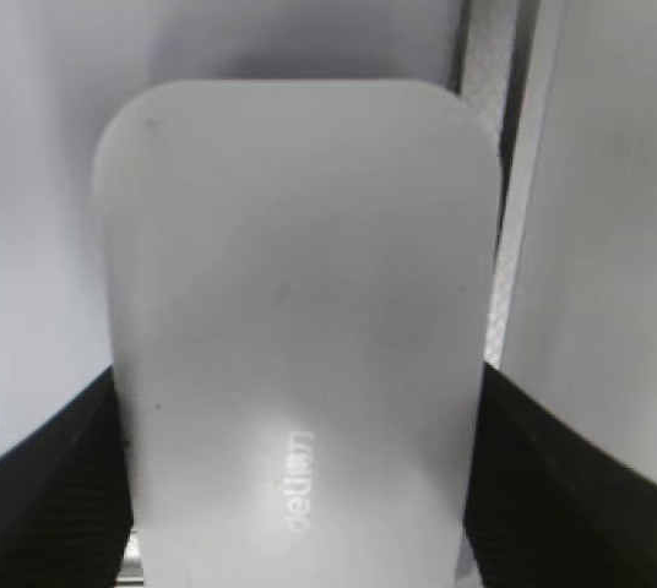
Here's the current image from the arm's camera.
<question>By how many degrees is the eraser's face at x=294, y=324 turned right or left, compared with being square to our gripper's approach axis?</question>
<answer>1 degree left.</answer>
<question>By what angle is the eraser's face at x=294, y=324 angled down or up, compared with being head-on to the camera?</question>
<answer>23 degrees down.</answer>
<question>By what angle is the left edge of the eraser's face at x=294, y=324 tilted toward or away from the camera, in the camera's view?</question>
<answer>0 degrees.</answer>
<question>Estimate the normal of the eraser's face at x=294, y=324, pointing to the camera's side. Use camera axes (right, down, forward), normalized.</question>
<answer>(0.06, 0.34, -0.94)</answer>
